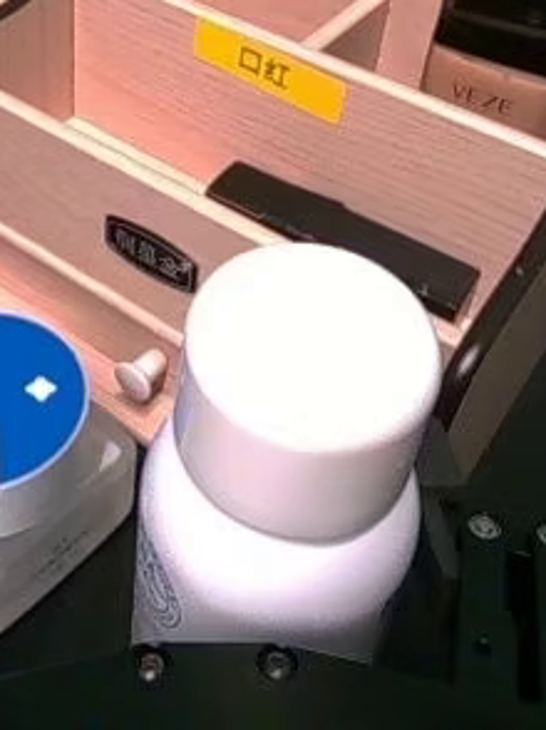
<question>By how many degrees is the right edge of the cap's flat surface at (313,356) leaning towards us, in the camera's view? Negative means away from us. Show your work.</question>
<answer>Normal (right, down, forward): [0.06, -0.54, -0.84]
Result: -6</answer>
